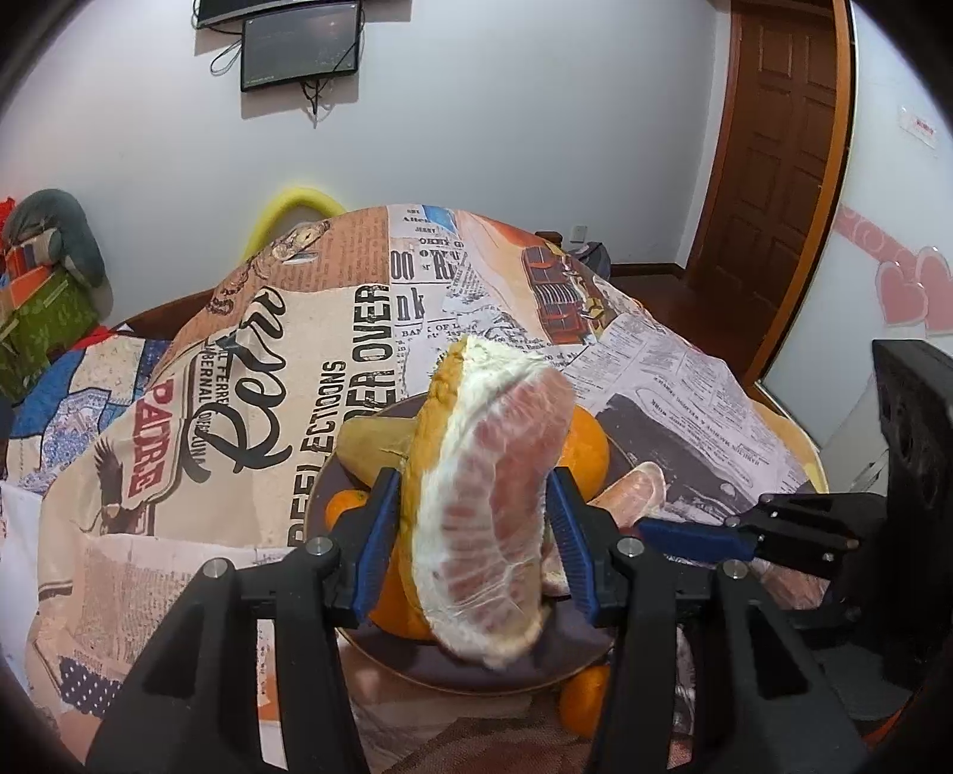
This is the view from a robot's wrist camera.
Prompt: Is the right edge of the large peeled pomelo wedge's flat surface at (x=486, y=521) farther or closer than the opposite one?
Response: farther

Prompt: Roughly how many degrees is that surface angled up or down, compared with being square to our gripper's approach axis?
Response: 18 degrees up

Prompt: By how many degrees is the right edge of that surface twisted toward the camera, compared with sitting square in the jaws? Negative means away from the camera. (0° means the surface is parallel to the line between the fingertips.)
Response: -32

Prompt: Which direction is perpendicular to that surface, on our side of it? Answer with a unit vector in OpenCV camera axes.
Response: (0.55, -0.03, -0.84)

